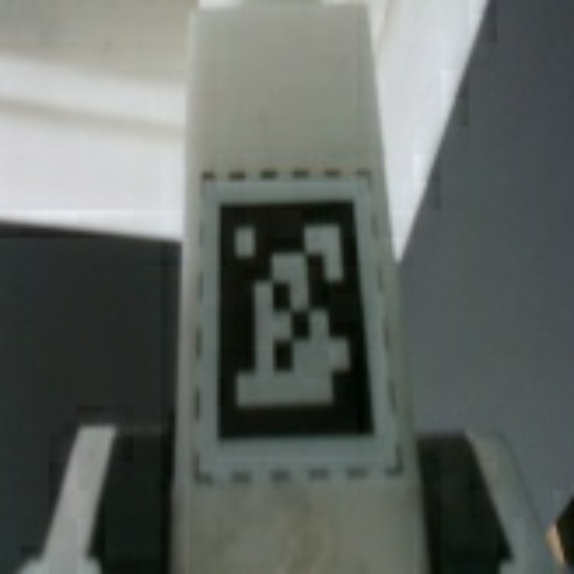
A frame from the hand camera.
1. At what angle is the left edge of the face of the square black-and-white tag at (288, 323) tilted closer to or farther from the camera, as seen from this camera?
5 deg closer
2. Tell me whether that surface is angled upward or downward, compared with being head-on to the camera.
up
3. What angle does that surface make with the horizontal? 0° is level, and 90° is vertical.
74 deg
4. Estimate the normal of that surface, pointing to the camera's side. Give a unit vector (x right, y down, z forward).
x=0.09, y=-0.36, z=-0.93
